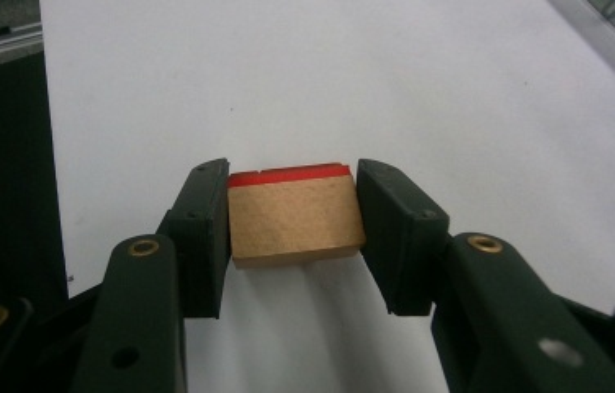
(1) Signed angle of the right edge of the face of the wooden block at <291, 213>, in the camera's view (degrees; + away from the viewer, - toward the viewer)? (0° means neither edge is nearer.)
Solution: 4
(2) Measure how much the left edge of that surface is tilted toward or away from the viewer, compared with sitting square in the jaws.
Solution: 1° away.
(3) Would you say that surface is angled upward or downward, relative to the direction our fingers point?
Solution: Up.
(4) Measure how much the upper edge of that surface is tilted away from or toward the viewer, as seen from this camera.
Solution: 18° away.
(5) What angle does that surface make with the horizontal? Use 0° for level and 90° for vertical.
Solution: 3°.
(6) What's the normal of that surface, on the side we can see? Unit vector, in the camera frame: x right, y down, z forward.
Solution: (0.10, -0.35, -0.93)
